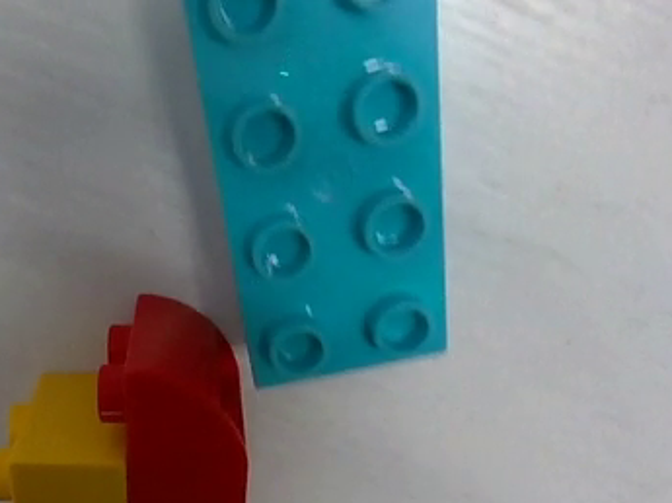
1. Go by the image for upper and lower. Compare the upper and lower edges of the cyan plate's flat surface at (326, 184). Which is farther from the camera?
The lower edge
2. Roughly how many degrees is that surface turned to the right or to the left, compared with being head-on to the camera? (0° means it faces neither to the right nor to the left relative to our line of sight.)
8° to the right
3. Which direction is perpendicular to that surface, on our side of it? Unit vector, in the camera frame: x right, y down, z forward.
x=0.15, y=0.33, z=-0.93
